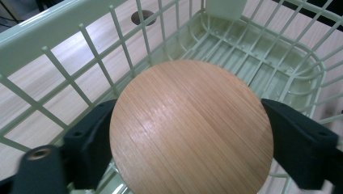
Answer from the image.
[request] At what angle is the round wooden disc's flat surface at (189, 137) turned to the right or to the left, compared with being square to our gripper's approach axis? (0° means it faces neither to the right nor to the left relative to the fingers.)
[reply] To the right by 1 deg
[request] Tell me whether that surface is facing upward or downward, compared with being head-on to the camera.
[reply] Upward
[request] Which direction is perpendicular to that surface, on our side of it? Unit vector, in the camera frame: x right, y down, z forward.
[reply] [0.01, -0.36, -0.93]
